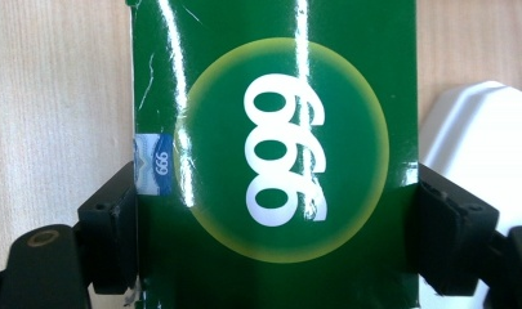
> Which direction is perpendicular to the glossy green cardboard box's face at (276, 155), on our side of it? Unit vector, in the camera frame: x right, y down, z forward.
x=0.07, y=0.04, z=-1.00
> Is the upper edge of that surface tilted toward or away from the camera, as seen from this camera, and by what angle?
2° toward
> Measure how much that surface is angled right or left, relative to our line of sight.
7° right
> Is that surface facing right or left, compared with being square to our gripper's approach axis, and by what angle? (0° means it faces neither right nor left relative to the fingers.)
1° right
